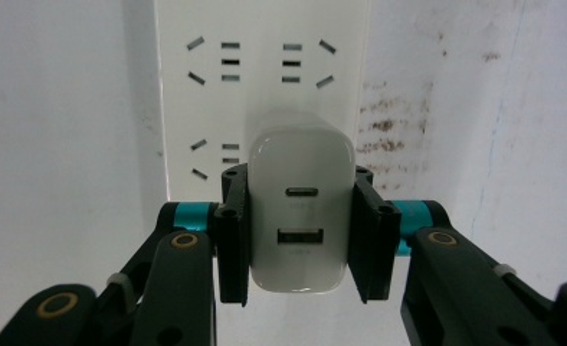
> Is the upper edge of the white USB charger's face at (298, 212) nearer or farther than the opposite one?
Nearer
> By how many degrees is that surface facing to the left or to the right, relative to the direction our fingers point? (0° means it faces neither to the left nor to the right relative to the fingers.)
0°
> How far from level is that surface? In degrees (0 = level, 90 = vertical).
3°
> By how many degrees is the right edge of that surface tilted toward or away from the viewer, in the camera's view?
7° away from the viewer
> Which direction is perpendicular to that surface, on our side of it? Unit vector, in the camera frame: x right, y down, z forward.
[0.07, 0.25, -0.97]
